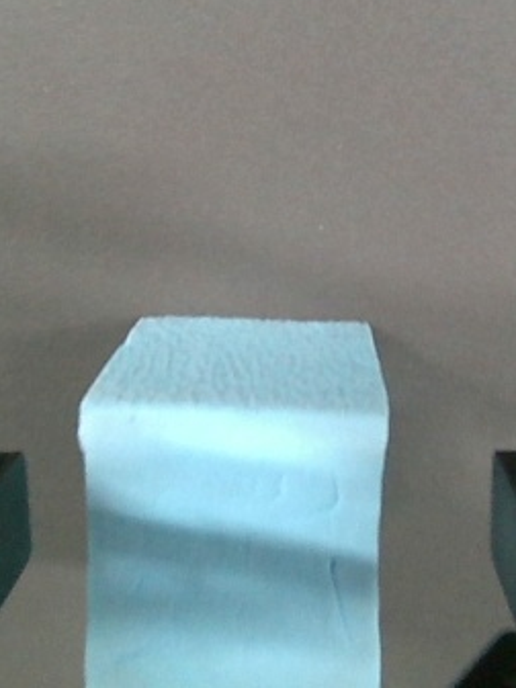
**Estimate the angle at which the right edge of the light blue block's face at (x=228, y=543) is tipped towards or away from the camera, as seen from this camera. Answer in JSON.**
{"direction": "towards", "degrees": 6}

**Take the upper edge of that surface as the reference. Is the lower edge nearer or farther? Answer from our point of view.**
farther

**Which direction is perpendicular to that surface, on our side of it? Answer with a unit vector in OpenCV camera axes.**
[-0.07, 0.25, -0.97]

